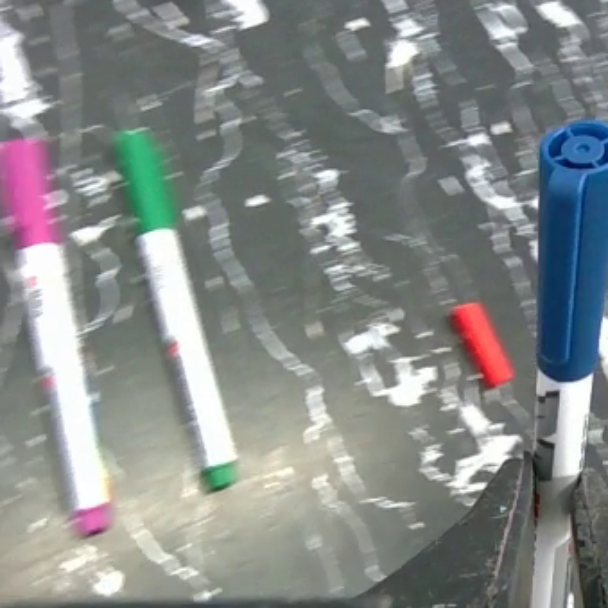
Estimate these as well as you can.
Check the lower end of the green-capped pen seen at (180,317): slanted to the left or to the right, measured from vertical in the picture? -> Right.
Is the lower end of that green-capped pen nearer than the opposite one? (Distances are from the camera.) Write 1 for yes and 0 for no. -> 1
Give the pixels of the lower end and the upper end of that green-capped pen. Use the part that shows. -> (226,487) and (130,131)
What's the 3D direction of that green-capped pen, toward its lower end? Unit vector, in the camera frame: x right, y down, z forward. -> (0.24, 0.92, -0.31)
